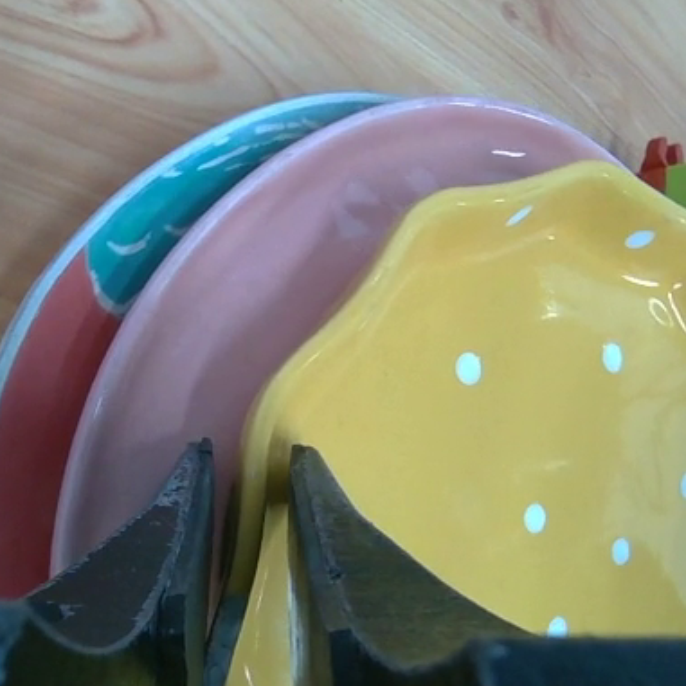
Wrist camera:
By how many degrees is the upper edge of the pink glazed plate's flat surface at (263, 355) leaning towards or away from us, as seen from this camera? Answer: 2 deg towards
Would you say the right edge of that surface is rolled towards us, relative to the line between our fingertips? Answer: No
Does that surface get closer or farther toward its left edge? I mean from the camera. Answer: Closer
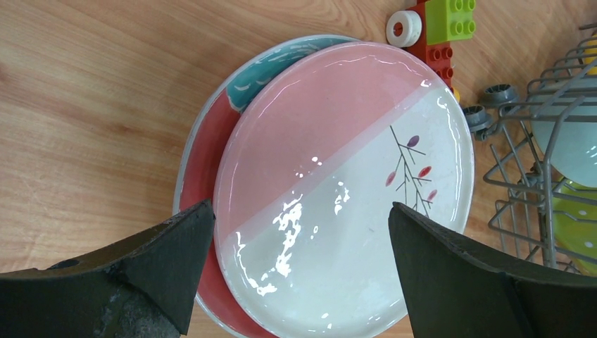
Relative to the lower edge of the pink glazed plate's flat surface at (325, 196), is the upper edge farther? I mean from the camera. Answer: No
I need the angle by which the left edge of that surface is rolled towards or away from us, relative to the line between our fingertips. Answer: 25 deg towards
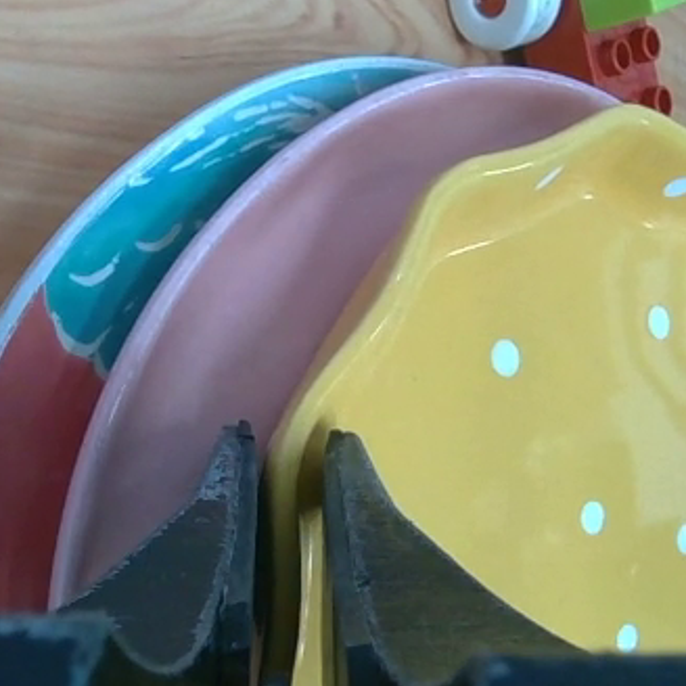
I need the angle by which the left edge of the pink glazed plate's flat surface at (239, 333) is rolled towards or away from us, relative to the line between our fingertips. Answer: 39 deg towards
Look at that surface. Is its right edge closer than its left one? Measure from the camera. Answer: No
